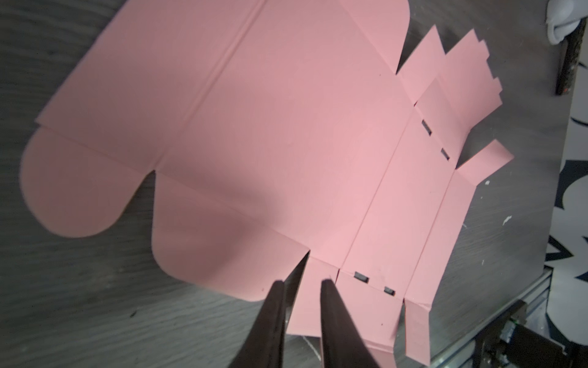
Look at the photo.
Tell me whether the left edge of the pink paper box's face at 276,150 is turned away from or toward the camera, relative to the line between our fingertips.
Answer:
toward
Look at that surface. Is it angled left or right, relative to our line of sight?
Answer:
right
